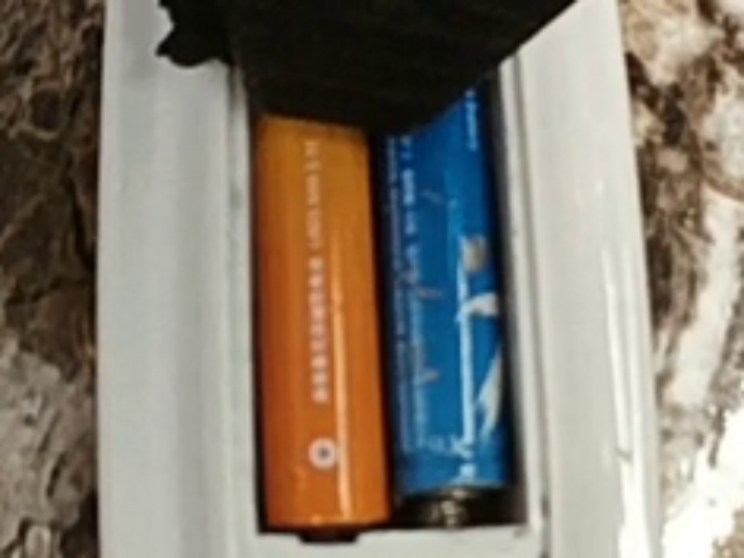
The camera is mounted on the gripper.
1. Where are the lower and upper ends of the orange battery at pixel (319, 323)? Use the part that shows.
(327, 530) and (313, 116)
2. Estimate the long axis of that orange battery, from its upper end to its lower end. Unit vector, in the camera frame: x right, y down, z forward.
[0.04, 0.97, -0.22]
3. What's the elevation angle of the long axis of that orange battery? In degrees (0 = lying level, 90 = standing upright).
1°.
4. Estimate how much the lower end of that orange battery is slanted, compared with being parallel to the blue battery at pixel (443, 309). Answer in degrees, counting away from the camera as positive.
-1
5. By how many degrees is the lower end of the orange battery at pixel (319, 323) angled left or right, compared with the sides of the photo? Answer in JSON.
{"direction": "right", "degrees": 2}
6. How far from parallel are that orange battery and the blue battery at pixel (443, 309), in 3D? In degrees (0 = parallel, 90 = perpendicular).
1°.
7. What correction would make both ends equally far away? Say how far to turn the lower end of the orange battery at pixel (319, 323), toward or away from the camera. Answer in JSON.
{"turn": "away", "degrees": 11}
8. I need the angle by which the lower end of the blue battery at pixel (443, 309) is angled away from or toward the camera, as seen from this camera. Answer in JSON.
{"direction": "toward", "degrees": 11}
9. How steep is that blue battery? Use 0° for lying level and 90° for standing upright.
0°.
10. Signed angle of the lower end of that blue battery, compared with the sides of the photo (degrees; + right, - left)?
4
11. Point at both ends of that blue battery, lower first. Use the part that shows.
(456, 525) and (428, 94)
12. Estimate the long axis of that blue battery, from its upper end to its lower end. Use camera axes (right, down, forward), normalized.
[0.05, 0.98, -0.21]
